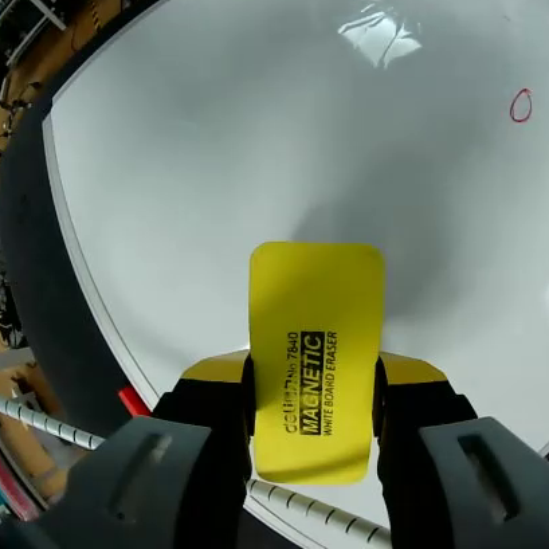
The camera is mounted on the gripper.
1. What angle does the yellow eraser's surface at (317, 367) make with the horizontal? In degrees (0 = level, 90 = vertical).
5°
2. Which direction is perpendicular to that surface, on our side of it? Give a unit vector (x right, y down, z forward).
x=-0.13, y=0.00, z=-0.99
